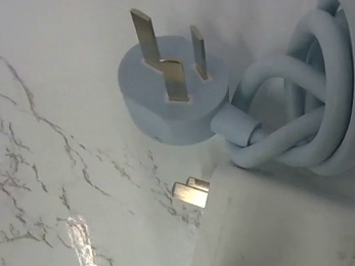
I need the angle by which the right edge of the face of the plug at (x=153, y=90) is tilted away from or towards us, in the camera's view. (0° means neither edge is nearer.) 9° towards
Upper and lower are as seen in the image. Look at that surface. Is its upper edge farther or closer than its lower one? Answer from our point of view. Farther
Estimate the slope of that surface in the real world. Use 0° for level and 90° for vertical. 39°
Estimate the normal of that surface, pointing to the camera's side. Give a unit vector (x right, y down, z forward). (-0.09, -0.53, -0.84)
